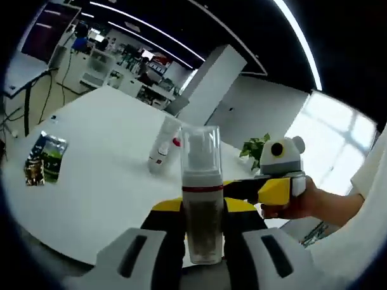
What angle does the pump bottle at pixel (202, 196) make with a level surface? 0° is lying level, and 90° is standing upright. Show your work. Ends: lower (205, 264); upper (200, 126)
Axis, upper to lower (right, down, forward): x=0.02, y=1.00, z=-0.07
Up: x=0.52, y=-0.79, z=-0.31
Result: 49°
